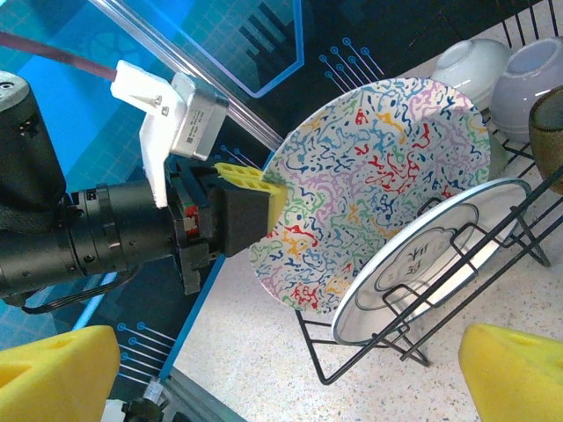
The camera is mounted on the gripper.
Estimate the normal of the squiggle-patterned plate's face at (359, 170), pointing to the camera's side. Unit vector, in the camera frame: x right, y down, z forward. x=0.26, y=0.51, z=-0.82
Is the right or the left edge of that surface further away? right
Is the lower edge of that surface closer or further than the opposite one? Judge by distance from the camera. further
